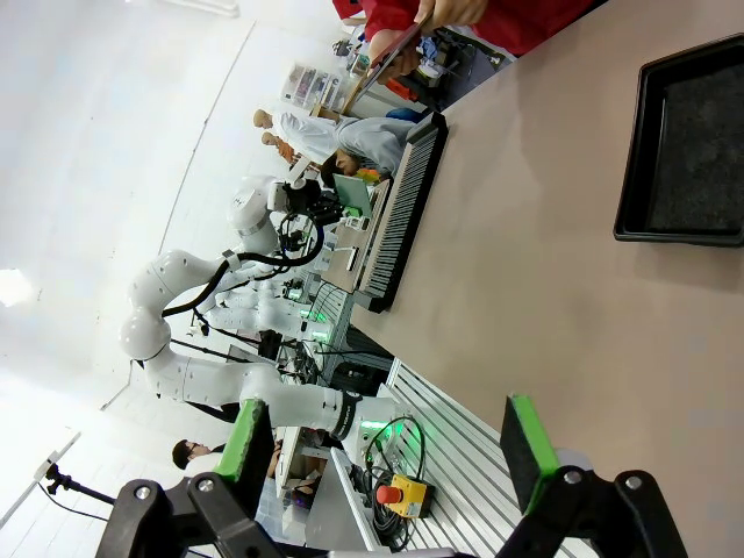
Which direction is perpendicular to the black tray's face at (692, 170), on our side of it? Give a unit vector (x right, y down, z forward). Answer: x=-0.93, y=-0.31, z=-0.21
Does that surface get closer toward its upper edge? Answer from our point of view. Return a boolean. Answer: false
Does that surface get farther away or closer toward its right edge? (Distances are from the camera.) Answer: closer
